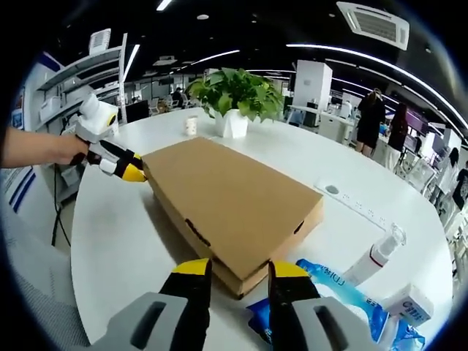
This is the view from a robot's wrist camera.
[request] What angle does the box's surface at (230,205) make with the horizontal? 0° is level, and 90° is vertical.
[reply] 2°
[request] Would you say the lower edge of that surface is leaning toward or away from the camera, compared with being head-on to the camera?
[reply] toward
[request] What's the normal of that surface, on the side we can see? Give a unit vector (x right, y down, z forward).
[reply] (0.00, -0.84, -0.54)
